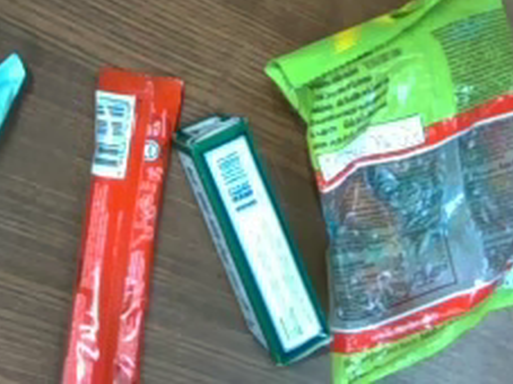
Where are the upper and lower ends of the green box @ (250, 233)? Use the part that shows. (202, 120) and (302, 357)
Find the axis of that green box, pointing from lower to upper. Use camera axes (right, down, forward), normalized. (-0.38, -0.89, -0.26)
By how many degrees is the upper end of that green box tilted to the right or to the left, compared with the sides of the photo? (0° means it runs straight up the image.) 23 degrees left
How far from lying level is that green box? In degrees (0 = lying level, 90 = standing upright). 3 degrees
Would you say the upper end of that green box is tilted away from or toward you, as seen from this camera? toward
